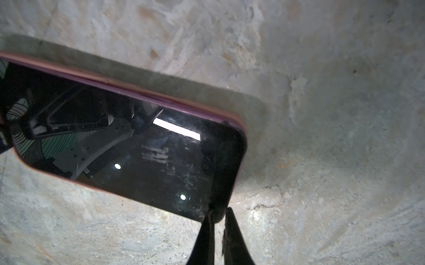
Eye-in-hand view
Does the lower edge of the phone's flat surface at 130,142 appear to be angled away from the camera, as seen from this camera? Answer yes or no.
Yes
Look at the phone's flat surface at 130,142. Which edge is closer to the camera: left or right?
Right
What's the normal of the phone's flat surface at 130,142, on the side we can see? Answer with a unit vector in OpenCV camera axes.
[-0.13, 0.45, -0.88]
